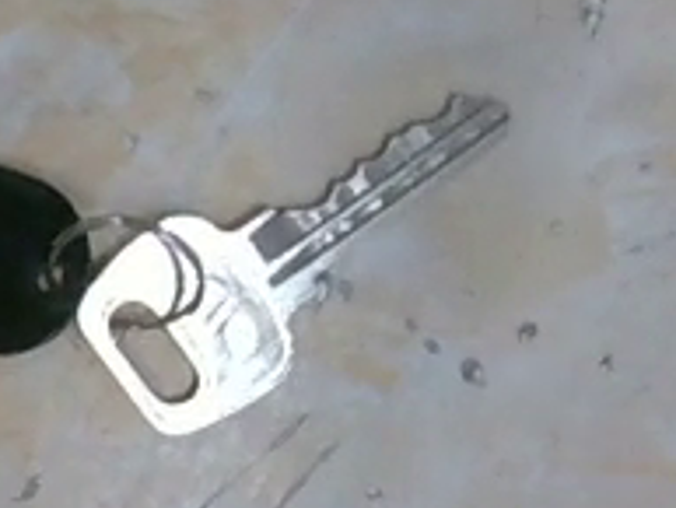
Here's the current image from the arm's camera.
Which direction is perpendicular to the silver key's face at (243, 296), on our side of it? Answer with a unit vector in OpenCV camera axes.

(0.31, 0.12, -0.94)

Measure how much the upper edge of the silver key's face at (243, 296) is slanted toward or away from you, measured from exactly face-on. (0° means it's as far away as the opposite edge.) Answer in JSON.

{"direction": "toward", "degrees": 9}

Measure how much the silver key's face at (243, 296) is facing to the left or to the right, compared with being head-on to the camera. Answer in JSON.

{"direction": "right", "degrees": 15}

